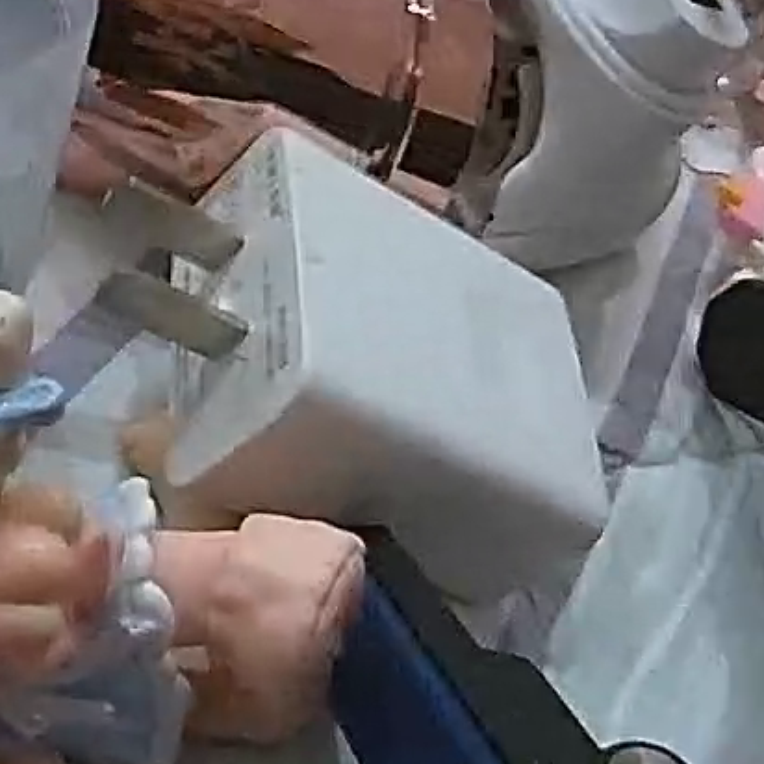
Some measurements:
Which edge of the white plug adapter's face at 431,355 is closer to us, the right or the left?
The left edge
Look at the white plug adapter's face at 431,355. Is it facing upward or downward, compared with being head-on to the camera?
Up
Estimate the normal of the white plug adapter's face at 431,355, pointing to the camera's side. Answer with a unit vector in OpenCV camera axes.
(0.65, -0.49, -0.58)
